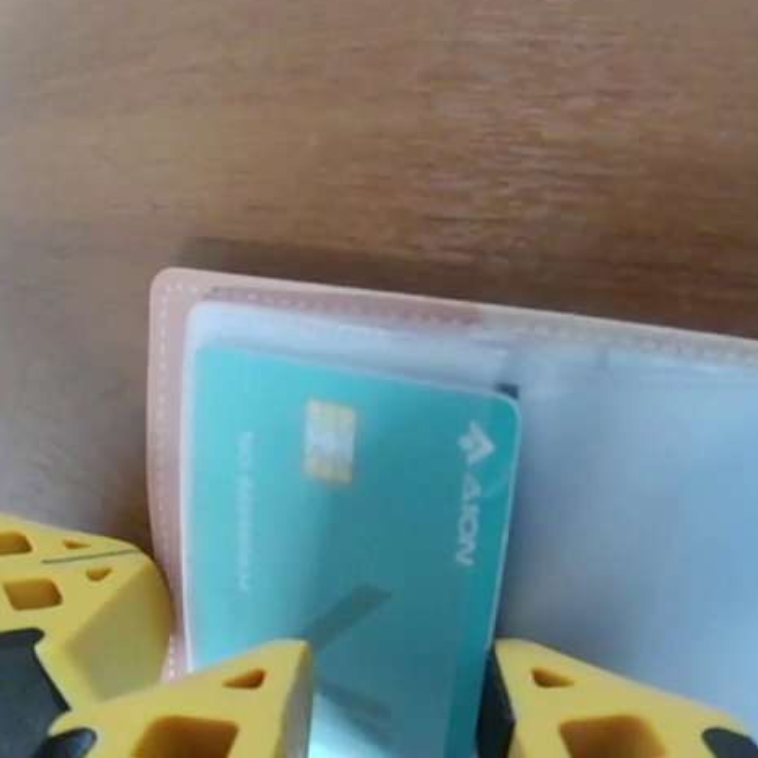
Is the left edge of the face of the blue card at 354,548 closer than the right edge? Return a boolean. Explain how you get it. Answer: Normal (right, down, forward): (-0.44, 0.08, -0.89)
Result: False
